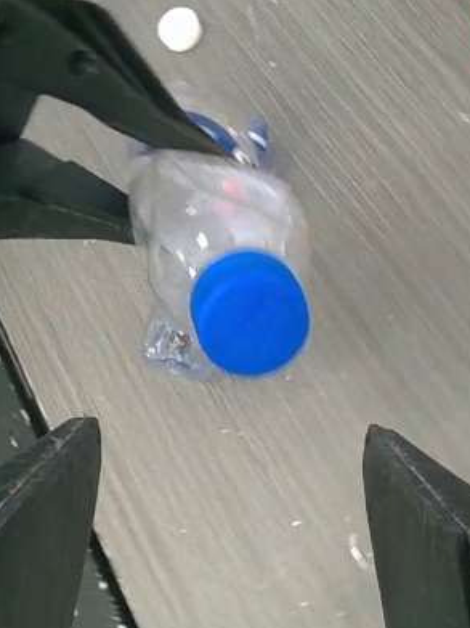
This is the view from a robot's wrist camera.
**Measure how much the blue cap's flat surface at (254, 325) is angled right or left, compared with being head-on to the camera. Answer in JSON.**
{"direction": "right", "degrees": 2}

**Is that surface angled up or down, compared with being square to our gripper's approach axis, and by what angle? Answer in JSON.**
{"direction": "up", "degrees": 30}

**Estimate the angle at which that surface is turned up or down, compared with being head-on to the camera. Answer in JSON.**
{"direction": "down", "degrees": 18}

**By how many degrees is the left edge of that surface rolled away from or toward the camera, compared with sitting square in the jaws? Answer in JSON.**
{"direction": "toward", "degrees": 1}

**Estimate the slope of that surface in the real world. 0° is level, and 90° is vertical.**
38 degrees.

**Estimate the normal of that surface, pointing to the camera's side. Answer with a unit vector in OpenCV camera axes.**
(0.01, 0.30, -0.96)

